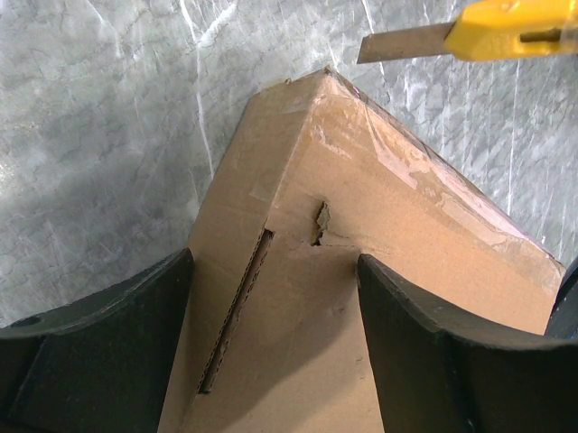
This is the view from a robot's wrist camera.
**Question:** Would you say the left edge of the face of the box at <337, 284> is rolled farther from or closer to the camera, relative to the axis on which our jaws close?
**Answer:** closer

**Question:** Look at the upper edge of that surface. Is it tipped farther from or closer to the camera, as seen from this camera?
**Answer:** closer

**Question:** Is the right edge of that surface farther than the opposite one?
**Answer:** yes

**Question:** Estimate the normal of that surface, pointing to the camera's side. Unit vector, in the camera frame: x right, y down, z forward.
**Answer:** [0.51, 0.14, -0.85]

